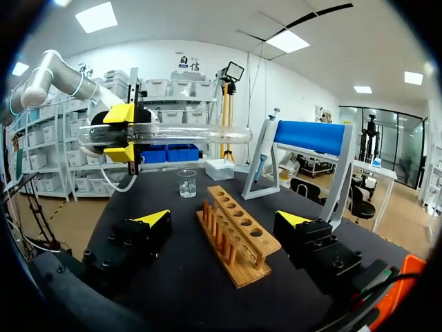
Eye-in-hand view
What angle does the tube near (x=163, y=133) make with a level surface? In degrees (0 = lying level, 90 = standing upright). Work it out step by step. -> Ends: right (x=251, y=136); left (x=78, y=138)
Axis, left to right (right, down, forward): [0.88, -0.06, 0.47]
Up: [0.02, -0.96, -0.27]
Result: 3°
